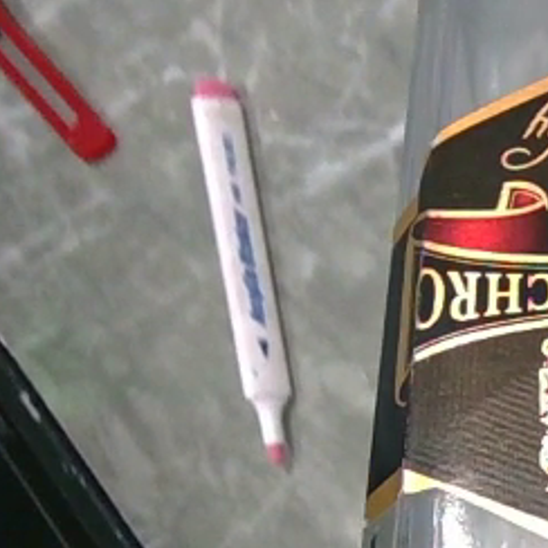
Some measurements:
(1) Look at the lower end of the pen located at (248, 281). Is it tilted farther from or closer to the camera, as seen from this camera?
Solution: closer
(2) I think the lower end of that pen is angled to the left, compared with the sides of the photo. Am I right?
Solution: no
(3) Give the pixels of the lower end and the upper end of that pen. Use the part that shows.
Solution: (284, 469) and (211, 79)
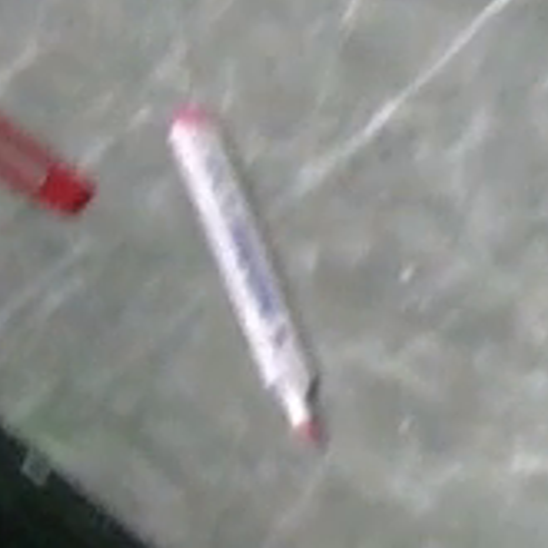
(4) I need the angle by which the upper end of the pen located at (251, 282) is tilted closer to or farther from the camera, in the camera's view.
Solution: farther by 25 degrees
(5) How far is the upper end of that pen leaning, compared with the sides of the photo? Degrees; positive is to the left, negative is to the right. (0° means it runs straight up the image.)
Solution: 21
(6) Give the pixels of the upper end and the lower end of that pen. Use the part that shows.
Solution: (184, 108) and (314, 445)
